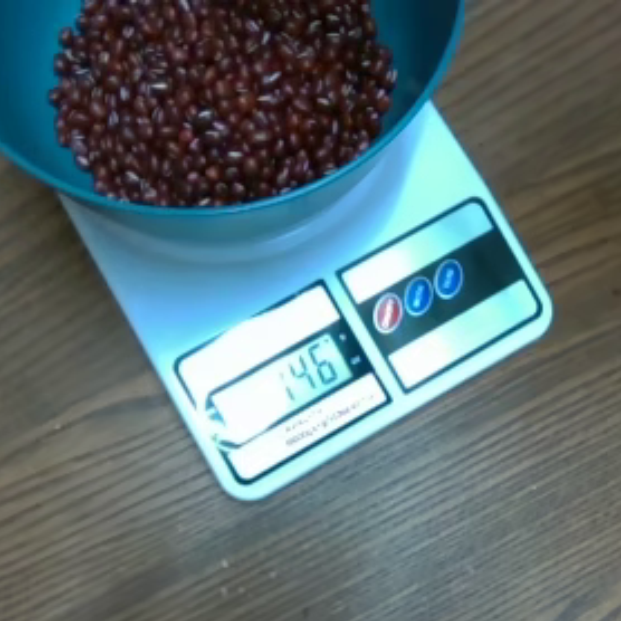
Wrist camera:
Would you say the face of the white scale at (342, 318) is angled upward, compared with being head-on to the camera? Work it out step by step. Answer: Normal (right, down, forward): x=0.06, y=-0.20, z=-0.98
Result: yes
